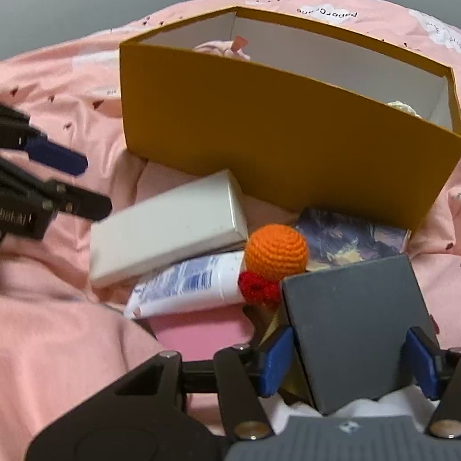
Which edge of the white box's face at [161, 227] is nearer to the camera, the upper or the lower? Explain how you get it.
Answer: Normal (right, down, forward): [-0.36, -0.40, -0.84]
Result: Lower.
